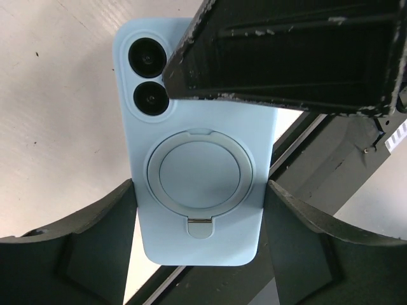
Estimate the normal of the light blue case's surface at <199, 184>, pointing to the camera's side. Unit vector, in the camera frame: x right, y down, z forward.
x=0.00, y=0.44, z=-0.90

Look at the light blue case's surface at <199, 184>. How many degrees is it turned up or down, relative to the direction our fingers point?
24 degrees up

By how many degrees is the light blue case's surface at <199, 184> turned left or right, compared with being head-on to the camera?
1 degree left

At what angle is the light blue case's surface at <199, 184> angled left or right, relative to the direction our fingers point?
1 degree right

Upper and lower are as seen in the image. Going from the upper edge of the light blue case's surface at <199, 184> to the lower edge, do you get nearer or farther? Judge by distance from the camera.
farther

